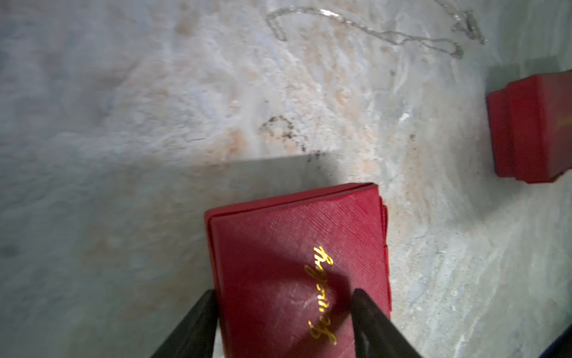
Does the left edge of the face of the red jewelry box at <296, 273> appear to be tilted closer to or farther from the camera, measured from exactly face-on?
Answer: Closer to the camera.
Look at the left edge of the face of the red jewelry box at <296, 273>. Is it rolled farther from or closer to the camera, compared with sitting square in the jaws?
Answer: Closer to the camera.
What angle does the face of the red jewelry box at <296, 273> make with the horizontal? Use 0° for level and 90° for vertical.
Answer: 2°.
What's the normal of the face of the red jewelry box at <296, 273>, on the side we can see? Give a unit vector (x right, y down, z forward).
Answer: [0.35, -0.03, -0.94]
